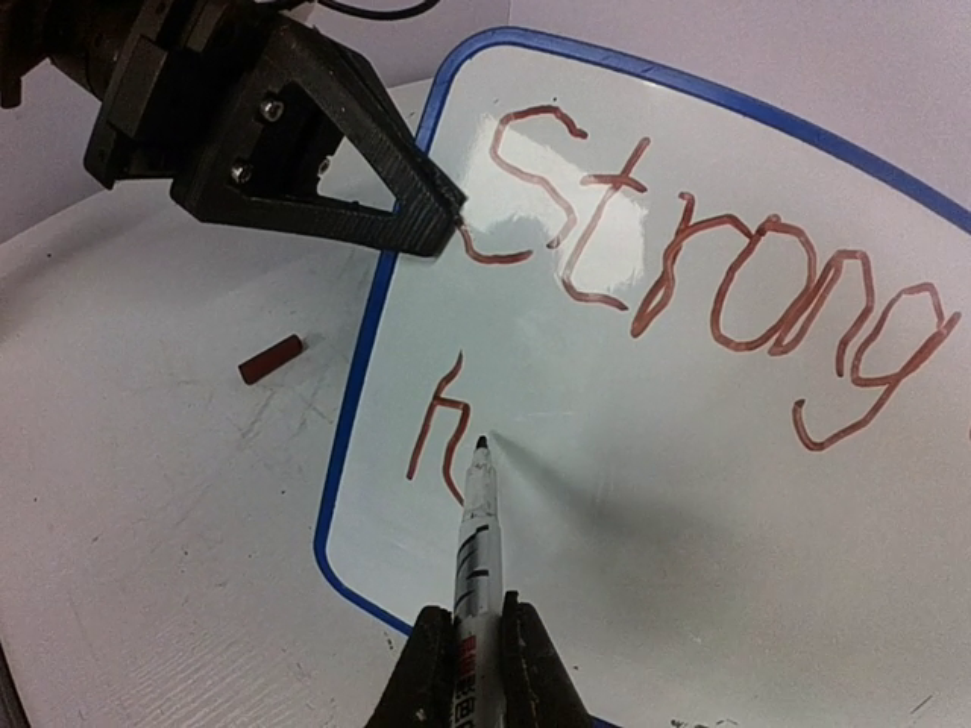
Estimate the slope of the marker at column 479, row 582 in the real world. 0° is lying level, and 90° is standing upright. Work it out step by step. Ends: upper column 481, row 437; lower column 476, row 727
Axis, lower to upper (right, down, forward): x=0.00, y=-0.40, z=0.92
Up: x=0.10, y=-0.65, z=-0.76
Result: 26 degrees
